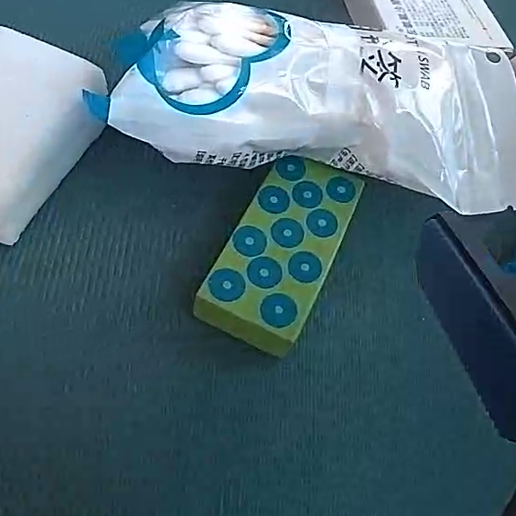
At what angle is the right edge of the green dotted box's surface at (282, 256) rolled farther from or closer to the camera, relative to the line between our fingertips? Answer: 5° farther.
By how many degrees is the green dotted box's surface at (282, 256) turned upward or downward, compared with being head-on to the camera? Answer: 27° up.
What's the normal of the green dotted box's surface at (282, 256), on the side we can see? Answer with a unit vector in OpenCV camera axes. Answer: x=0.18, y=-0.44, z=-0.88
